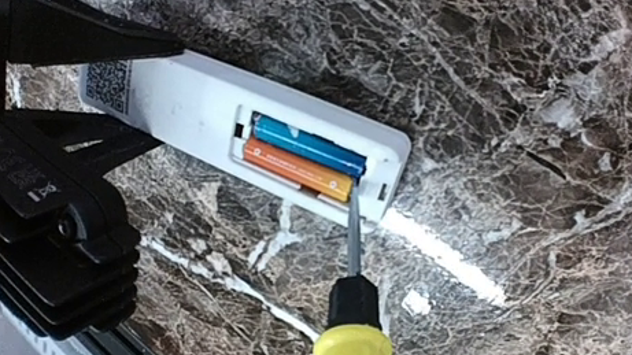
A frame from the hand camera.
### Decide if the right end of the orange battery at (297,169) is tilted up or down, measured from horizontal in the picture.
down

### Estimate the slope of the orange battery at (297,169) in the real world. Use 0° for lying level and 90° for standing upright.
0°

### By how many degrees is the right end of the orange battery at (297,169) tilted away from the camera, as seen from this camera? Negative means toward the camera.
-17

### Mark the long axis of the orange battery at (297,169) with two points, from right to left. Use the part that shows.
(351,191) and (243,147)

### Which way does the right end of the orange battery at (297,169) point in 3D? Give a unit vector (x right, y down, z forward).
[0.90, 0.36, -0.25]

